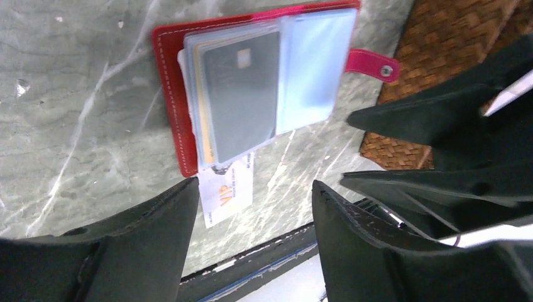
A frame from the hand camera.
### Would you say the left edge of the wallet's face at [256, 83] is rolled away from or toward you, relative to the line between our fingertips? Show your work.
Normal (right, down, forward): [0.61, 0.54, -0.58]
Line between the fingertips: [1.00, 0.01, 0.00]
Result: Toward

